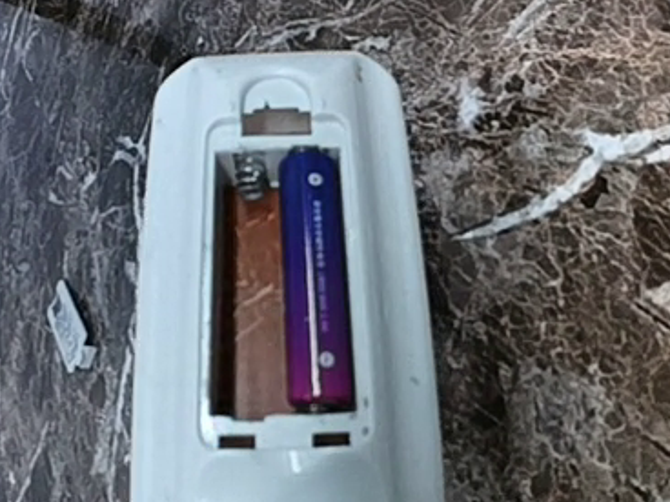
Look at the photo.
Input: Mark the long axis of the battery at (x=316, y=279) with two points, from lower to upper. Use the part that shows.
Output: (x=324, y=411) and (x=306, y=147)
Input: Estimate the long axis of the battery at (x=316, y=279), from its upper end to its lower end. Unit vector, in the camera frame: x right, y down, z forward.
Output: [0.08, 0.91, -0.41]
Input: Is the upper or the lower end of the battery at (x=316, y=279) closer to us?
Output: Lower.
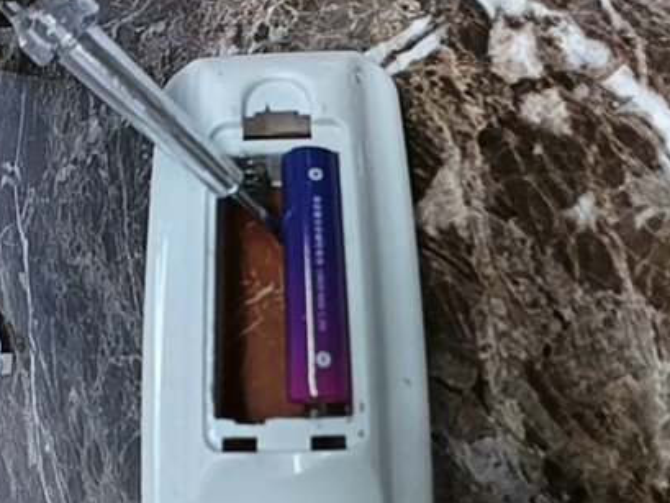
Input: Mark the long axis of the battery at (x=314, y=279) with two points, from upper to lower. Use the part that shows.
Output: (x=308, y=147) and (x=317, y=411)
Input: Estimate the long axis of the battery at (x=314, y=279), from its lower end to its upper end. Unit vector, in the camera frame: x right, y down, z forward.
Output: [-0.05, -0.95, 0.30]
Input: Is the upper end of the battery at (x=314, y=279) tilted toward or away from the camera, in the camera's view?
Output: Away.
